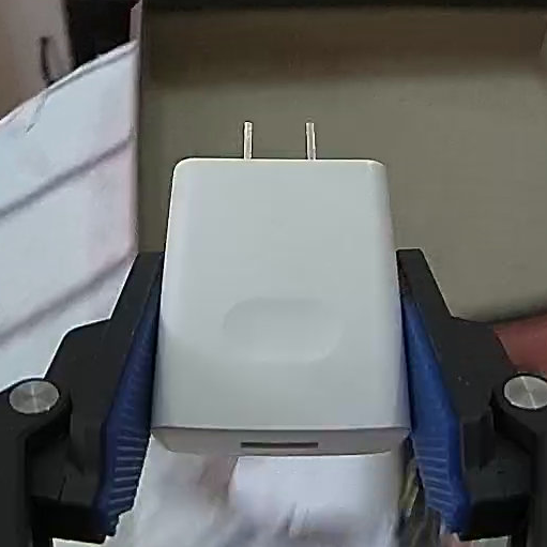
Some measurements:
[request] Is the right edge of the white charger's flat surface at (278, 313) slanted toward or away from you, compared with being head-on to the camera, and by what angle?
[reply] 0°
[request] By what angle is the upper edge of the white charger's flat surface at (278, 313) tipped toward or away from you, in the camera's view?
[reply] away from me by 21°
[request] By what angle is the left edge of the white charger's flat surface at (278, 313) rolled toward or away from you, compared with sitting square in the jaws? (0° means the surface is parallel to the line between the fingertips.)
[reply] away from me by 1°
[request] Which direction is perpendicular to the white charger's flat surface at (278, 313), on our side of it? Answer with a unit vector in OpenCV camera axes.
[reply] (0.00, -0.42, -0.91)
